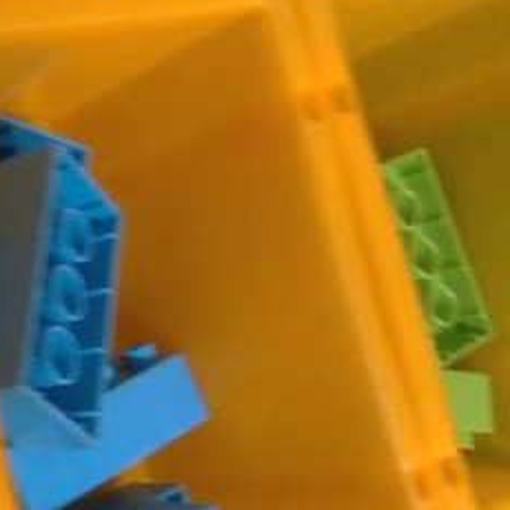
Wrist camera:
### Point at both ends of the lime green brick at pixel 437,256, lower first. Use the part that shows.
471,360 and 403,154

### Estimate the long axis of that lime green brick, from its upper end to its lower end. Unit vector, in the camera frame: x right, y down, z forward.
x=0.30, y=0.95, z=0.08

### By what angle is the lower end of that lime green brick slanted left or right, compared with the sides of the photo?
right by 18 degrees

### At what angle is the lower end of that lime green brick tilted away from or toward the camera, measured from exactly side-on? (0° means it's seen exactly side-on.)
away from the camera by 7 degrees

